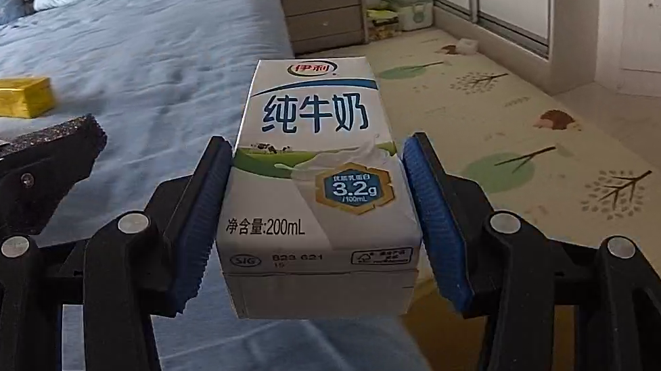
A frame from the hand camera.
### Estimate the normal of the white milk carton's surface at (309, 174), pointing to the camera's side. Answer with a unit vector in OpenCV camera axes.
x=0.02, y=-0.75, z=-0.66

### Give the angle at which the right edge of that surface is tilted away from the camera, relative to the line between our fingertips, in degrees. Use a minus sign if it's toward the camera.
0

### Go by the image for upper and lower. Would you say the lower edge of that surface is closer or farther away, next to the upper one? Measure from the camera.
Closer

